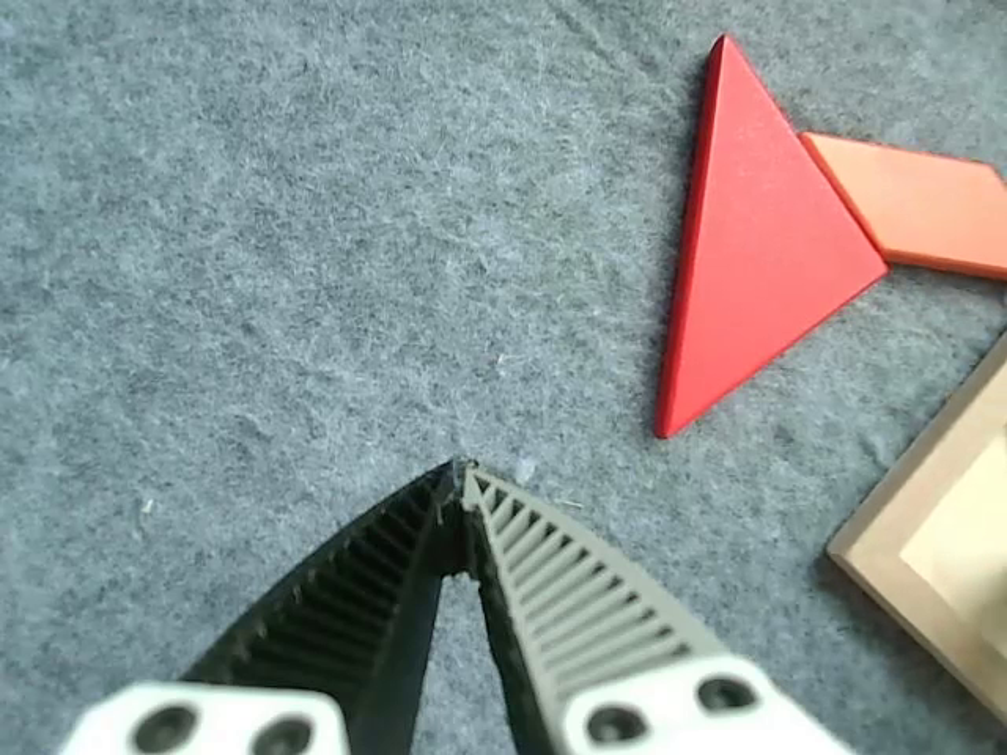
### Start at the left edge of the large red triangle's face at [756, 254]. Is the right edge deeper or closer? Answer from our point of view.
Deeper

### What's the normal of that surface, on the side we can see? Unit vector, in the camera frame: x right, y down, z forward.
(0.10, -0.06, -0.99)

